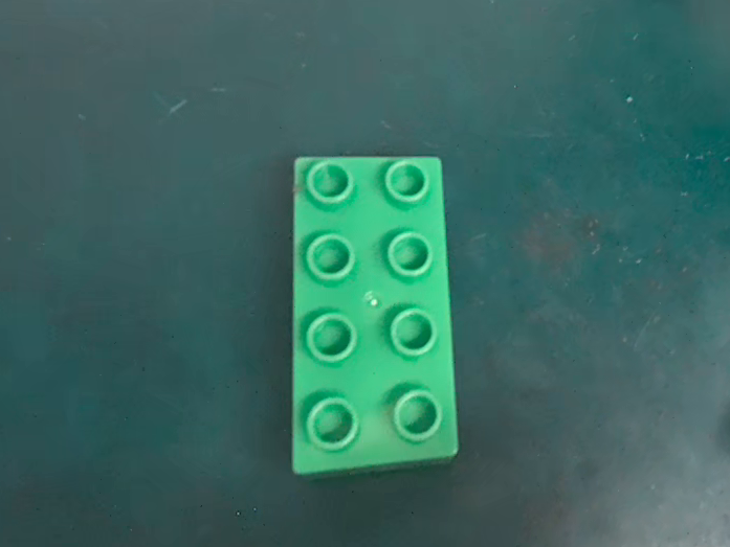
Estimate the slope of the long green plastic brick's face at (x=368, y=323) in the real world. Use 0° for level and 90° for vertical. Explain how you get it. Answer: Normal (right, down, forward): x=-0.07, y=-0.33, z=-0.94
Up: x=-0.05, y=-0.32, z=-0.95
Result: 1°.
